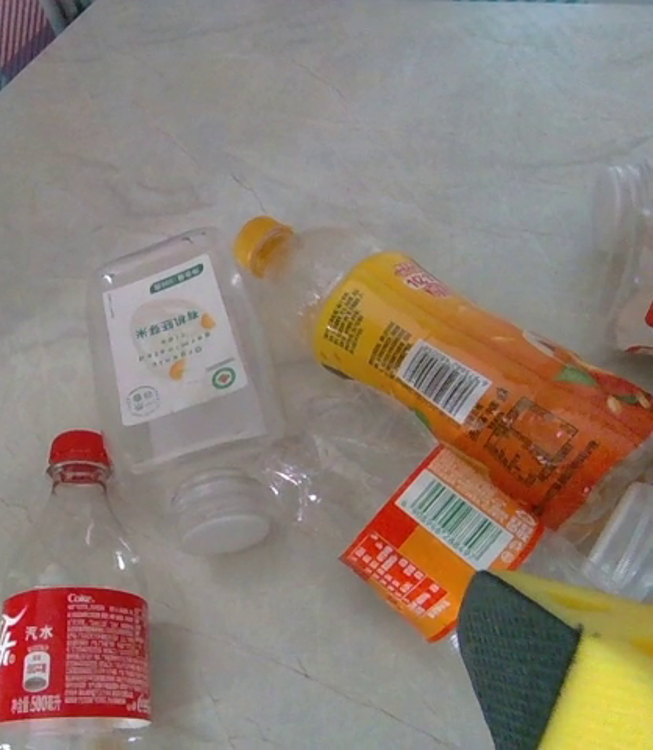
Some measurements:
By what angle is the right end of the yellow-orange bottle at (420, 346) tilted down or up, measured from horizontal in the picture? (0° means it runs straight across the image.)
down by 33°
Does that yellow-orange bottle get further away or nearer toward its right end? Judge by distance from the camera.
nearer
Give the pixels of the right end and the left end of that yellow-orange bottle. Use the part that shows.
(641, 491) and (241, 230)
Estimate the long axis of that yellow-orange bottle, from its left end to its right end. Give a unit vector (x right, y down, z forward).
(0.67, 0.55, -0.50)
